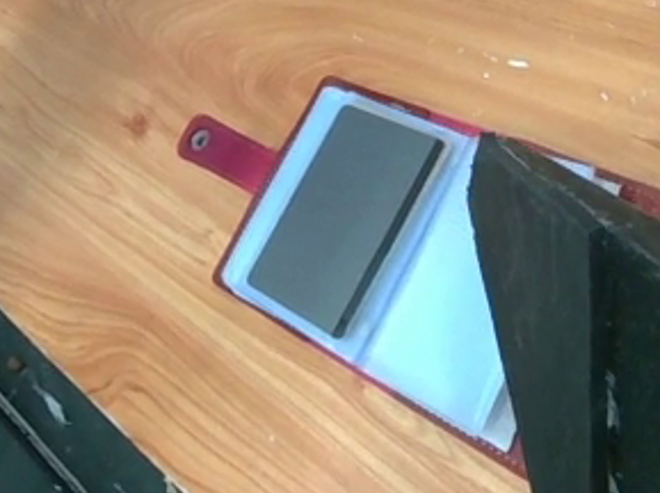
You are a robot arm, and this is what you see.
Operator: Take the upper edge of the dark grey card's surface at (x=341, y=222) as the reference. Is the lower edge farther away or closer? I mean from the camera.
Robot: closer
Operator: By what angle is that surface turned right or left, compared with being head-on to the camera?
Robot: 30° left
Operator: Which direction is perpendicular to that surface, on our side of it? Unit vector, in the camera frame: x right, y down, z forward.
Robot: (-0.49, -0.32, -0.81)
